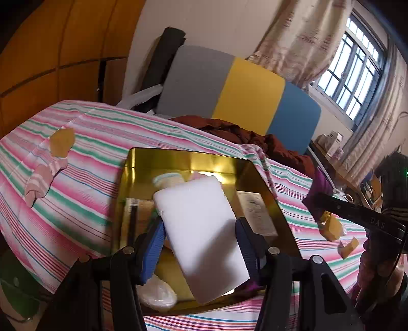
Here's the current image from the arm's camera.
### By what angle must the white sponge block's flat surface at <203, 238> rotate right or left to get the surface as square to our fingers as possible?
turn it 10° left

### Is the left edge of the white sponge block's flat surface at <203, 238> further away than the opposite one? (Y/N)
N

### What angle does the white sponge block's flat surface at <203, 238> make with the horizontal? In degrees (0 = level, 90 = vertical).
24°

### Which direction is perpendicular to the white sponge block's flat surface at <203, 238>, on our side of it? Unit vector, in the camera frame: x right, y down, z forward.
x=0.18, y=-0.46, z=-0.87

